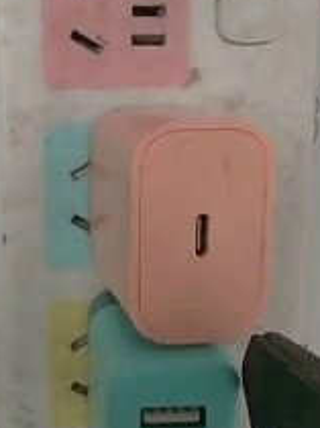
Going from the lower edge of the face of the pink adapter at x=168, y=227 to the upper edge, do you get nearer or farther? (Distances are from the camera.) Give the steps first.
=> Normal (right, down, forward): x=0.26, y=0.19, z=-0.95
Result: nearer
